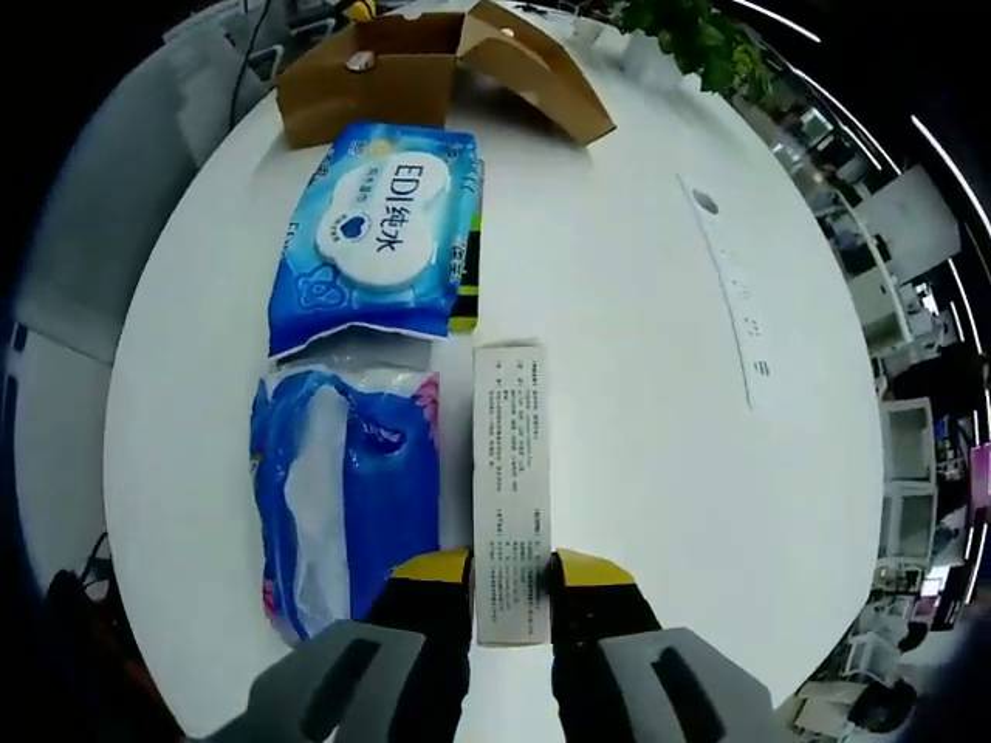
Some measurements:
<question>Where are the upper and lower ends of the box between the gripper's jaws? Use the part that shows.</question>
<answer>(512, 345) and (510, 645)</answer>
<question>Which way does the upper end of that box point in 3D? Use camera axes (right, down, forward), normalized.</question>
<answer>x=0.03, y=-0.91, z=0.42</answer>
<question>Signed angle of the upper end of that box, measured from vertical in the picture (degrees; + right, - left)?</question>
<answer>0</answer>
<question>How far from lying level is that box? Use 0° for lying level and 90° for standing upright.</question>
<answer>7°</answer>
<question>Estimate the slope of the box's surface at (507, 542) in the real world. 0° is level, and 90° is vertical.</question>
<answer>16°</answer>
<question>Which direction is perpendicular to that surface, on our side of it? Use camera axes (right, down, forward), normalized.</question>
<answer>x=-0.03, y=-0.46, z=-0.89</answer>
